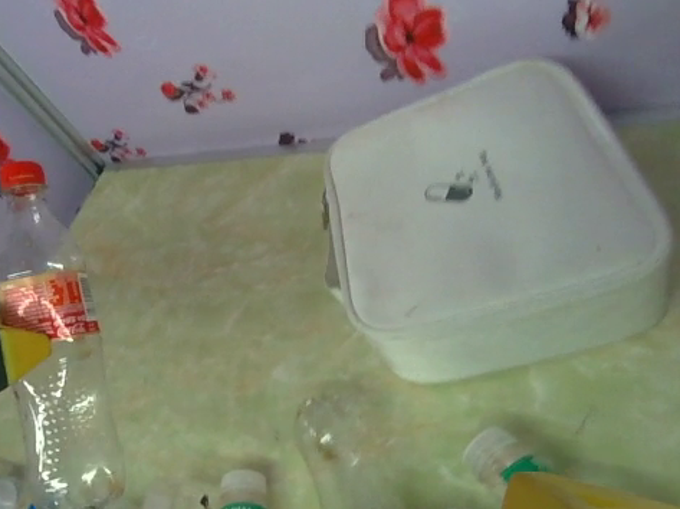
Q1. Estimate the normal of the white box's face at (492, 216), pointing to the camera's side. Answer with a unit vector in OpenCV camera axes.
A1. (-0.34, -0.57, -0.75)

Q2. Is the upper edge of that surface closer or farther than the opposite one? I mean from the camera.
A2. farther

